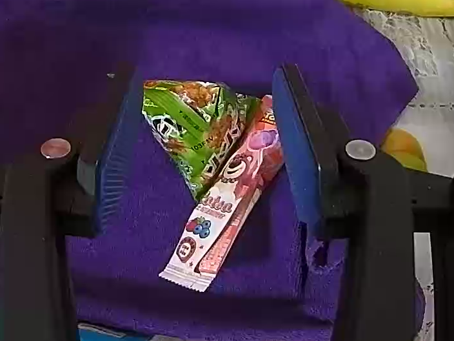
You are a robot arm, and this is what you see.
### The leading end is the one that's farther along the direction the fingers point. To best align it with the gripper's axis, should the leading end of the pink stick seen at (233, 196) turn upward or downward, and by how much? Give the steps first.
Ends: upper (282, 101); lower (179, 286)
Axis, lower to upper (right, down, forward): x=0.45, y=-0.83, z=0.32
Fingers: x=-0.04, y=-0.68, z=0.73
Result: Turn it downward by 27°

